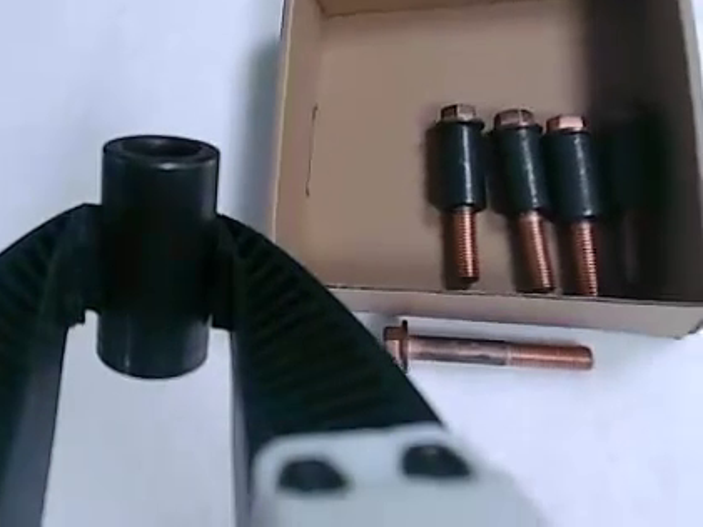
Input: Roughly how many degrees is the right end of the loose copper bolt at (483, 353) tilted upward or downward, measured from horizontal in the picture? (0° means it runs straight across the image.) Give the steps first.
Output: Ends: right (593, 360); left (383, 345)
Result: 4 degrees down
